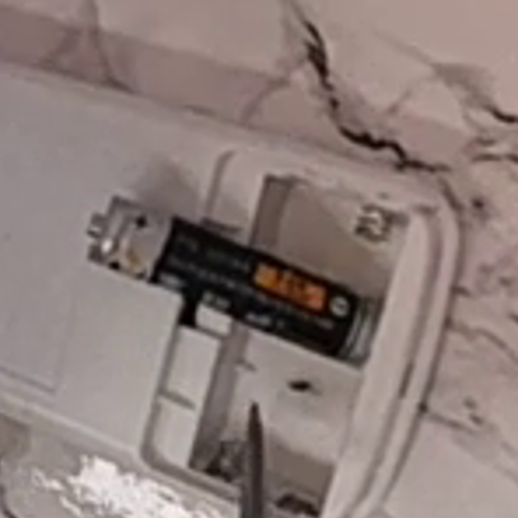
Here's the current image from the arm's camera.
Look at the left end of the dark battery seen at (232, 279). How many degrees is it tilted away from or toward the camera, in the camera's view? 7° toward the camera.
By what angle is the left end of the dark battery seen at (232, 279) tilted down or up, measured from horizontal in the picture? 22° up.
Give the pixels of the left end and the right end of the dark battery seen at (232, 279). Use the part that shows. (93, 221) and (372, 336)
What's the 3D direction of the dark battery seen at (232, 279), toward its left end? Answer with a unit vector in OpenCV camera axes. [-0.91, -0.38, -0.13]
